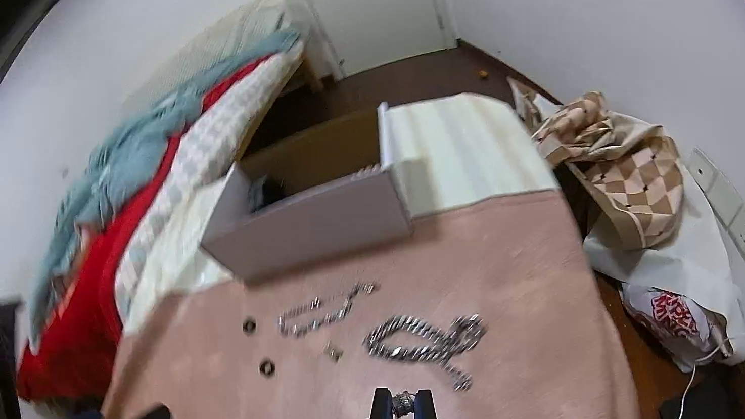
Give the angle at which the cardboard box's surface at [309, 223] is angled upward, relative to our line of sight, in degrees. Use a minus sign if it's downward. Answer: -45
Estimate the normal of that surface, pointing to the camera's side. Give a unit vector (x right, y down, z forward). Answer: [0.03, 0.67, -0.74]
